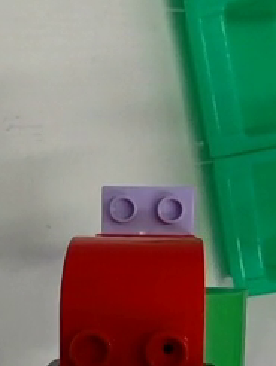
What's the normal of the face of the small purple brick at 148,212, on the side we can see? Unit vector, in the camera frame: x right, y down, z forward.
(-0.02, -0.23, -0.97)
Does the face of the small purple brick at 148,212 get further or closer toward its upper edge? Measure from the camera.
Further
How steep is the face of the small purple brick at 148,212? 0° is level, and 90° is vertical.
47°
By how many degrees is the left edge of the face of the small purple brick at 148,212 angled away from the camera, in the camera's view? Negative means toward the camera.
0
